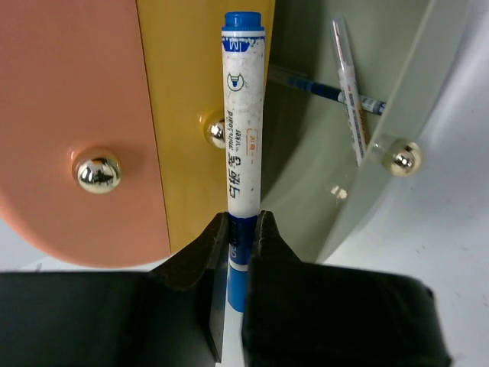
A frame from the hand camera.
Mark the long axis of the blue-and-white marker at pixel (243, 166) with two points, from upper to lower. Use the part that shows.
(247, 12) and (239, 311)
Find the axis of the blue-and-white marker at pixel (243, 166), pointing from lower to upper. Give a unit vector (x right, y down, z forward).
(0.03, -0.87, -0.50)
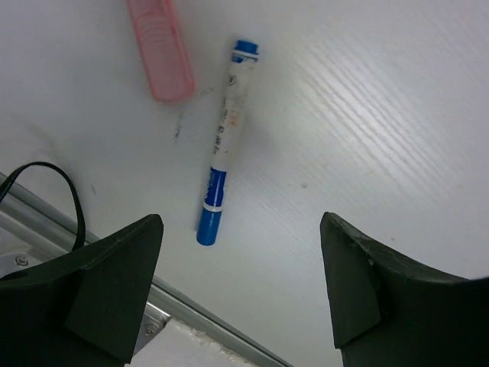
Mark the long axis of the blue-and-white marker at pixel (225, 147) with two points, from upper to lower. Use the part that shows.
(247, 41) and (204, 245)
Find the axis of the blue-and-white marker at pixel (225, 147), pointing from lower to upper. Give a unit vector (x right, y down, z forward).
(0.23, -0.90, -0.38)
